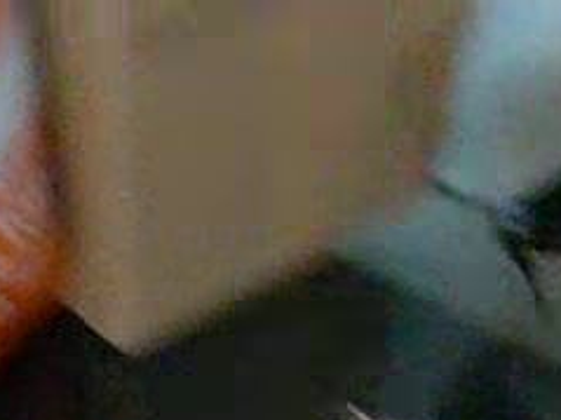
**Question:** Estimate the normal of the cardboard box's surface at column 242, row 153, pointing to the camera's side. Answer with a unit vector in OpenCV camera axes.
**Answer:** x=0.65, y=0.49, z=-0.58

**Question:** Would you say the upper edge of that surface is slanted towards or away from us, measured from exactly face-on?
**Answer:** towards us

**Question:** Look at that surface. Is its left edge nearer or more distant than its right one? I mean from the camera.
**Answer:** nearer

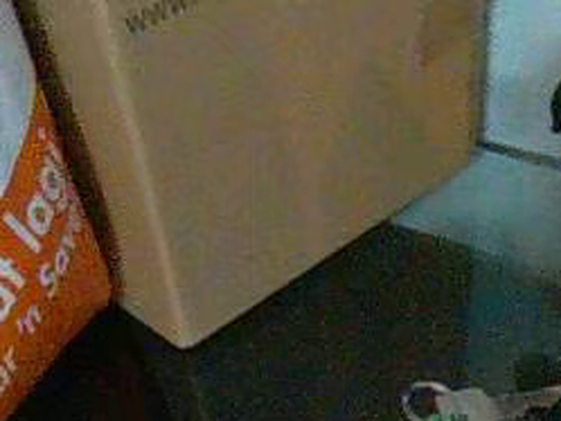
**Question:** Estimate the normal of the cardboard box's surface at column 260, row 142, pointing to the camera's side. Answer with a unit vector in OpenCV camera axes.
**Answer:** x=0.64, y=0.39, z=-0.66

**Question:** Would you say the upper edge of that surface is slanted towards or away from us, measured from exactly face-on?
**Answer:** towards us

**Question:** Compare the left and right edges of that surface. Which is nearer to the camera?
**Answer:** the left edge

